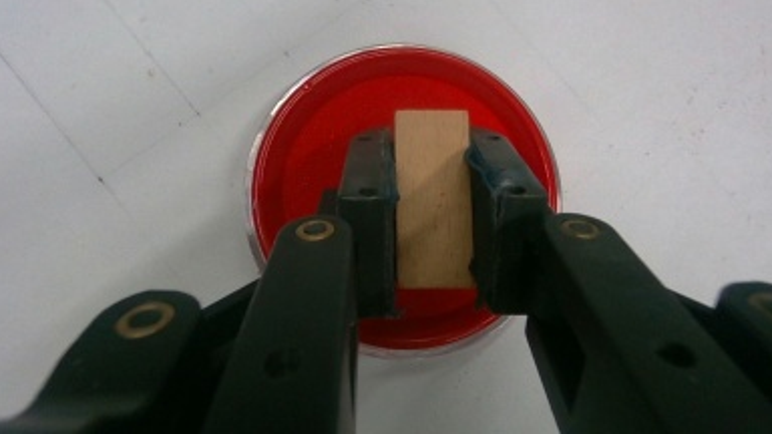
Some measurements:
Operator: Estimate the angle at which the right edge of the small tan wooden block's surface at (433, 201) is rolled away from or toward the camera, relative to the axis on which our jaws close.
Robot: Toward by 3 deg
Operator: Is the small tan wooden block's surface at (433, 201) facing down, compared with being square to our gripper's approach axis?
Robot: Nope
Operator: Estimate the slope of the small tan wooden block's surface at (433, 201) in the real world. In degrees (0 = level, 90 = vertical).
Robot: 12 deg
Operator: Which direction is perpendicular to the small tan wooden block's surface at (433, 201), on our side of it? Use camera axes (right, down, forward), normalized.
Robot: x=-0.09, y=0.03, z=-1.00
